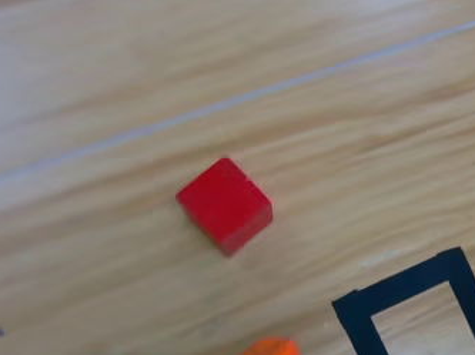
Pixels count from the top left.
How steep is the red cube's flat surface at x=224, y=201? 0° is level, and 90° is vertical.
5 degrees
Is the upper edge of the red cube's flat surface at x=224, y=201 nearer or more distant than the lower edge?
more distant
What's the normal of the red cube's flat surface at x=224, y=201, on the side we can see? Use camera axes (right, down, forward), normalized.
[-0.12, -0.27, -0.95]
